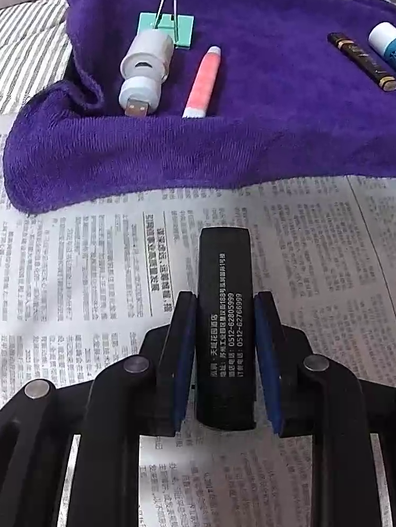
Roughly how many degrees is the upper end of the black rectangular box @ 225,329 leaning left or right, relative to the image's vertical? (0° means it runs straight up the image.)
1° left.
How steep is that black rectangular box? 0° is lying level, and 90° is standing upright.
1°.
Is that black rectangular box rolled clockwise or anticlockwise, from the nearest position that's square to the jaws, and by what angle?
1° anticlockwise.
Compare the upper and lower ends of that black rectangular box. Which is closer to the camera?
The lower end.
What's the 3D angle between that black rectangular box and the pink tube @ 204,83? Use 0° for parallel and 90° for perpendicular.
8°.
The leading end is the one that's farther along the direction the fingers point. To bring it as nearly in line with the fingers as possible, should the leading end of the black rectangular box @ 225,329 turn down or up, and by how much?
Turn it 46° down.
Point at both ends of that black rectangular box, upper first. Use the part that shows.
224,226 and 226,431
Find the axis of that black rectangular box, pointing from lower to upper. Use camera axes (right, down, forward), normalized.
(0.02, -0.94, 0.35)
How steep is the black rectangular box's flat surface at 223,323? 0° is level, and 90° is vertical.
9°.
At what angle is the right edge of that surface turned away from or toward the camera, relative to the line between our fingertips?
1° away from the camera.
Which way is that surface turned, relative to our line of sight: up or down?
Up.
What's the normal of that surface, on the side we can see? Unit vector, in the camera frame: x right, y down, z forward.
(-0.04, -0.35, -0.94)
